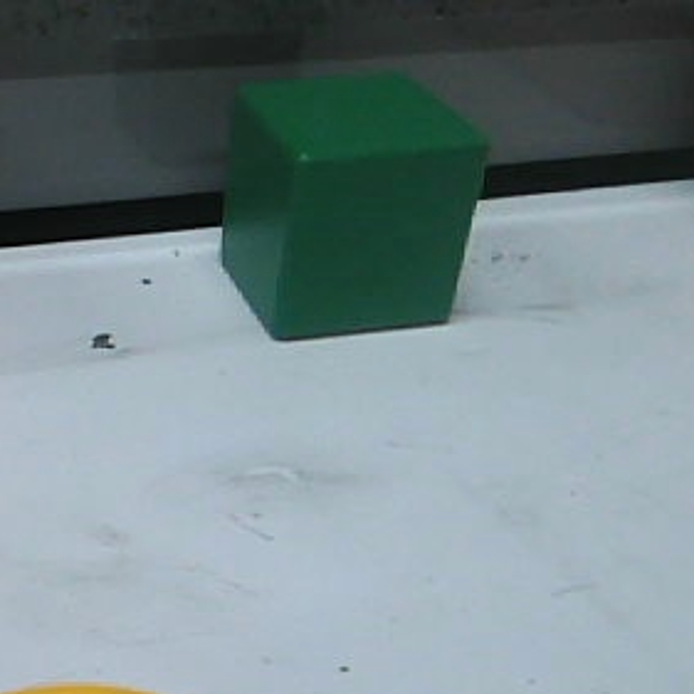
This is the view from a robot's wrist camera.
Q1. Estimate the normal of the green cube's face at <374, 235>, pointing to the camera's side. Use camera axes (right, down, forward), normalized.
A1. [0.34, 0.51, -0.79]

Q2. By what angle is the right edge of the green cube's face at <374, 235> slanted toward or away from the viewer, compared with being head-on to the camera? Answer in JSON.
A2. {"direction": "away", "degrees": 23}

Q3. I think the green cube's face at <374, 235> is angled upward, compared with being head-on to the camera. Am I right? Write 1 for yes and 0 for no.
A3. 0

